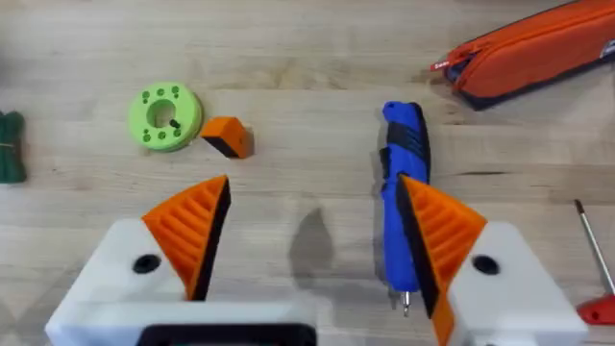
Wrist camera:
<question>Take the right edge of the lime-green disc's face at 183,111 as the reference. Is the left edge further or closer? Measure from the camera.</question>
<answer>further</answer>
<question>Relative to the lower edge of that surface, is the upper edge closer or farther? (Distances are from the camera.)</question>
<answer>farther</answer>
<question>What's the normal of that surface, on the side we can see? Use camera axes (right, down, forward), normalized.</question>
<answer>x=-0.11, y=-0.21, z=-0.97</answer>
